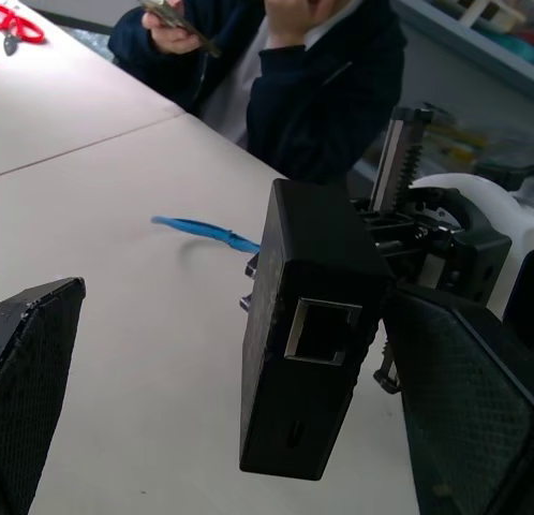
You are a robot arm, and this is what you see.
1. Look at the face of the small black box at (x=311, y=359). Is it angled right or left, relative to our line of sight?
right
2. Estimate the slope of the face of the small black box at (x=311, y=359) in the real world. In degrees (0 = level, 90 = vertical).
79°
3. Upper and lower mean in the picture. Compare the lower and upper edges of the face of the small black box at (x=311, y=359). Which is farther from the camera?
lower
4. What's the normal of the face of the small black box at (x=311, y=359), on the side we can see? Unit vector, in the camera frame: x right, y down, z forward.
x=0.12, y=0.36, z=-0.93
